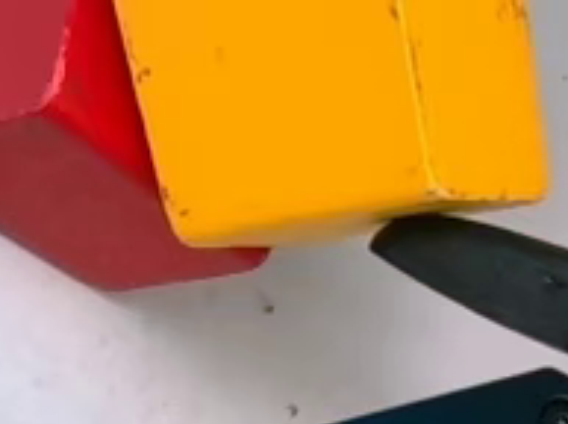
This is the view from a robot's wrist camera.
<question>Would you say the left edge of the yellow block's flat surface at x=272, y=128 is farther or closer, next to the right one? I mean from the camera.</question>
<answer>Farther.</answer>
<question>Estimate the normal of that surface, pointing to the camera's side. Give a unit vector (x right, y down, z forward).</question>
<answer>(-0.53, 0.12, -0.84)</answer>
